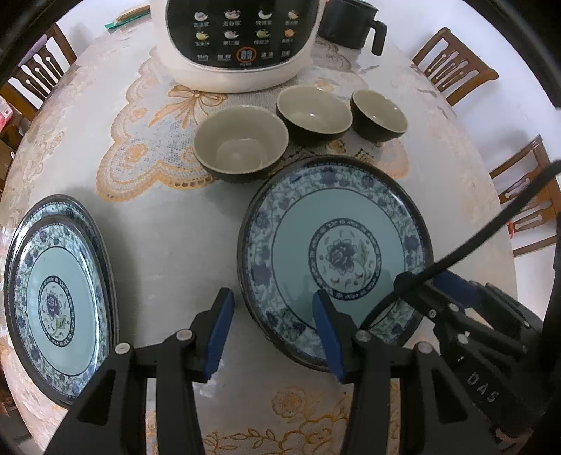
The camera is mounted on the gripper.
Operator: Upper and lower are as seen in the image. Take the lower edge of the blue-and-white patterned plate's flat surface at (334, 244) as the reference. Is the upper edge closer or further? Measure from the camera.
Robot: Further
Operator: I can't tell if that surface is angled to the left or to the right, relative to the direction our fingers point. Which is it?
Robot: Right
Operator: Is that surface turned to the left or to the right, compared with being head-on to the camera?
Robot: Right
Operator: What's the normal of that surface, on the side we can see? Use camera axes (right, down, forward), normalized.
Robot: (0.18, -0.28, -0.94)
